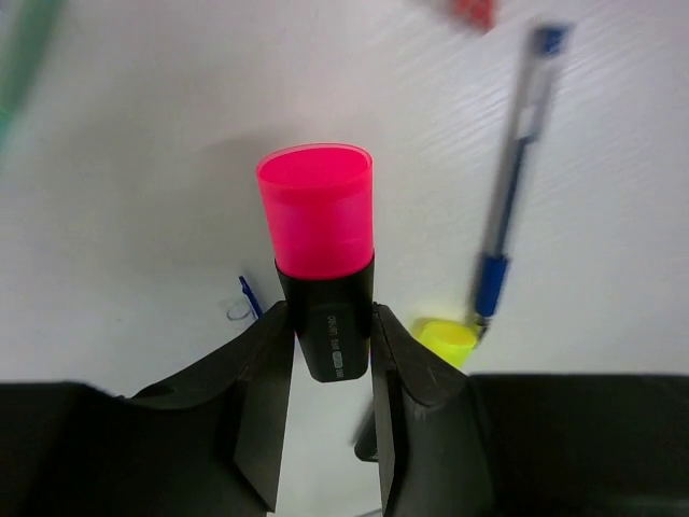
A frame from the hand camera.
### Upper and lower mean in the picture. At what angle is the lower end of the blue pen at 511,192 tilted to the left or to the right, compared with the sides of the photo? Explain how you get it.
Ends: lower 476,336; upper 551,24
Result: left by 14 degrees

